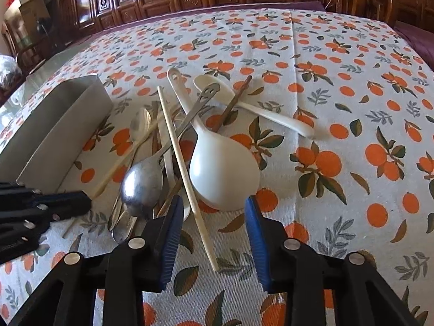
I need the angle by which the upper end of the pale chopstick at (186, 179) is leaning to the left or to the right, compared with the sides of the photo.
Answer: To the left by 17°.
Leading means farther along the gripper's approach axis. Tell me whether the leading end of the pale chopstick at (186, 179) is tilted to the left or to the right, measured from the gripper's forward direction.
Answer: To the left.
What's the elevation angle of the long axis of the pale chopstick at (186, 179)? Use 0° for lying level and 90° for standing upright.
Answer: 8°.
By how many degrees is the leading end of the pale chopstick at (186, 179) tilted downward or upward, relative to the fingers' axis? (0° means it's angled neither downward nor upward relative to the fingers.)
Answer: Upward by 39°.
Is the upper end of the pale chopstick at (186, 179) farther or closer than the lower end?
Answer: Farther.
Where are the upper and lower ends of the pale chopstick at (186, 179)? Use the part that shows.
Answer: (159, 86) and (217, 271)
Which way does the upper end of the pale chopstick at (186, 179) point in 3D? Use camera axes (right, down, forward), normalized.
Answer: (-0.33, -0.80, 0.50)
